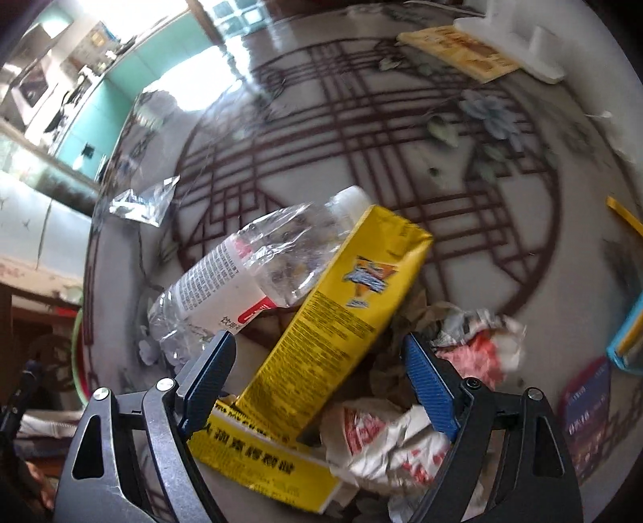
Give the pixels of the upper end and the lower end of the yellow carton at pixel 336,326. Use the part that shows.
402,216 and 262,429
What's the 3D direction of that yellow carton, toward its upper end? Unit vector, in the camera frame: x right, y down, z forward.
[0.54, -0.83, 0.12]
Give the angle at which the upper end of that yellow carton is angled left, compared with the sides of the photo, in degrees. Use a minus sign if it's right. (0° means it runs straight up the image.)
-33
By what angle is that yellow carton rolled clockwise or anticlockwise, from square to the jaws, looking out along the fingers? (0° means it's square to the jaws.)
35° clockwise
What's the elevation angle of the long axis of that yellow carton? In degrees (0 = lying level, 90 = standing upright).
1°
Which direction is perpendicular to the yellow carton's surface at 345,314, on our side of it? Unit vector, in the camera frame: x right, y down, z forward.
[-0.17, -0.25, -0.95]
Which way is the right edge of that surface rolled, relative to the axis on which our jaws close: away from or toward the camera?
Toward
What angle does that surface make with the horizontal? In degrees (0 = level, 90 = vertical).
2°
